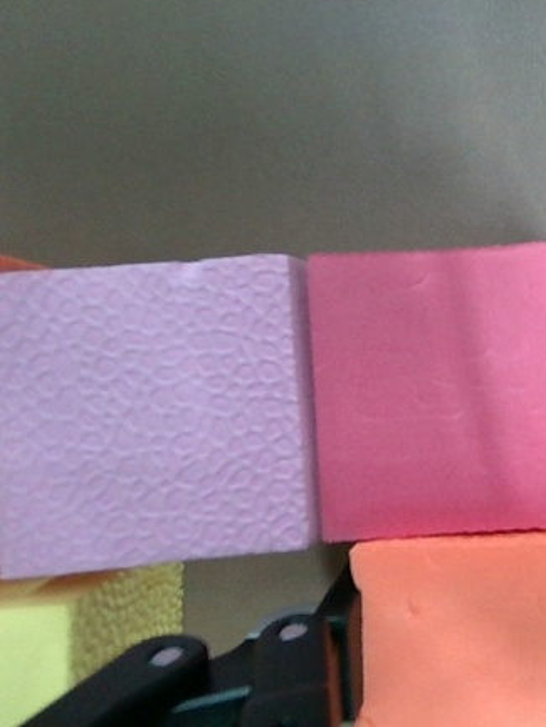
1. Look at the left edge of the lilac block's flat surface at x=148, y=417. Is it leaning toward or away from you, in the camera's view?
Away from me.
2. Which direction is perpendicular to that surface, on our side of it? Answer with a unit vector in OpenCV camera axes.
x=-0.34, y=0.03, z=-0.94
